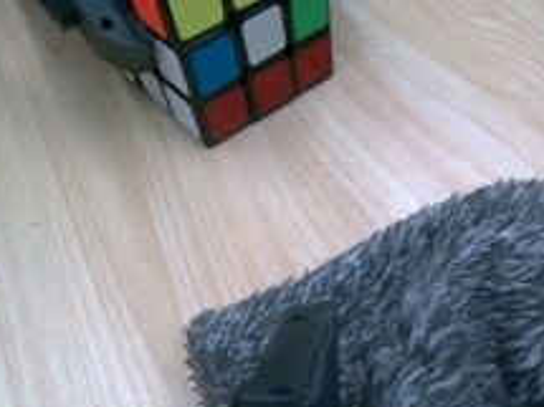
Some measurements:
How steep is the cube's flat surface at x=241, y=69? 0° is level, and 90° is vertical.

87°

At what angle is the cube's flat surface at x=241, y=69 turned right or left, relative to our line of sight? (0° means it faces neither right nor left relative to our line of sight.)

37° right

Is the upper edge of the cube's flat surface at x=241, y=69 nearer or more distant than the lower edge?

Nearer

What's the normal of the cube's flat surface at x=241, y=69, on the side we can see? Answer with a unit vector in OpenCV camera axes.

x=0.58, y=0.54, z=-0.61

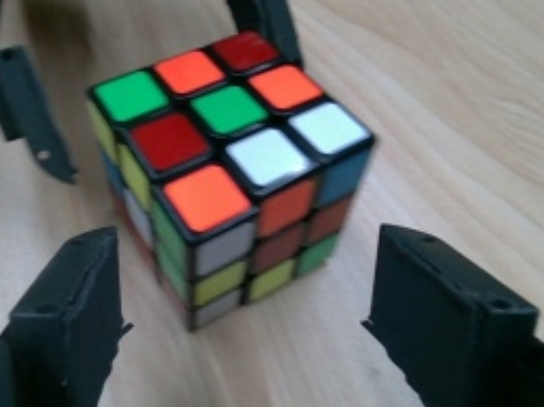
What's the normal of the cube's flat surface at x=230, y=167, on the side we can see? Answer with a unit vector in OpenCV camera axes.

x=0.11, y=-0.54, z=-0.83

